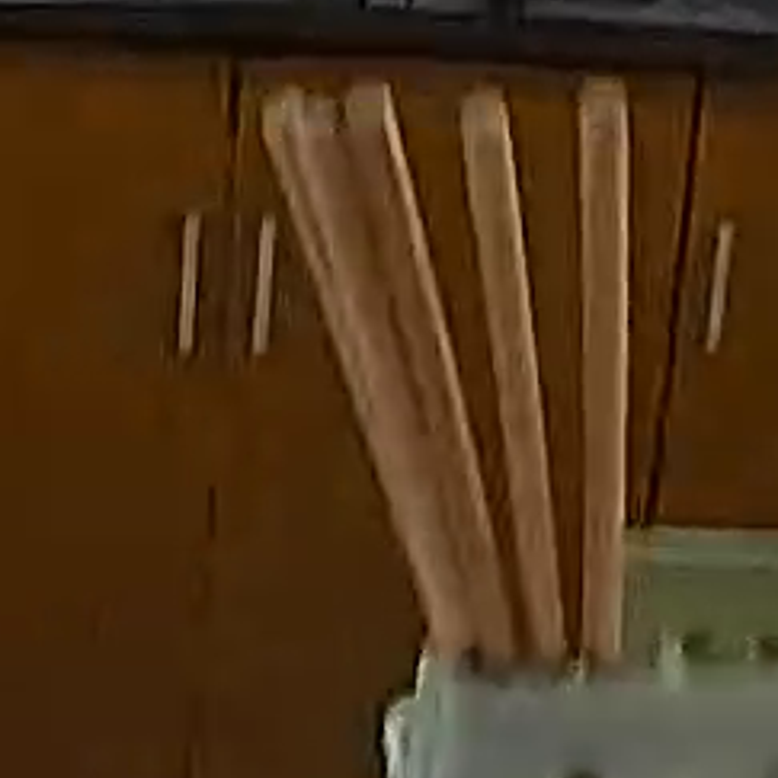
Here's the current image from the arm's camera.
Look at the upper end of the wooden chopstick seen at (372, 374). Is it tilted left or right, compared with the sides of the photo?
left

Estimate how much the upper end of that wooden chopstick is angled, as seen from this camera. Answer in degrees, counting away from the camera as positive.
-34

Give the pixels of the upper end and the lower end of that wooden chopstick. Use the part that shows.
(281, 88) and (459, 662)

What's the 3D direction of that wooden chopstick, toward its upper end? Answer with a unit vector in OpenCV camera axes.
x=-0.24, y=-0.80, z=-0.55

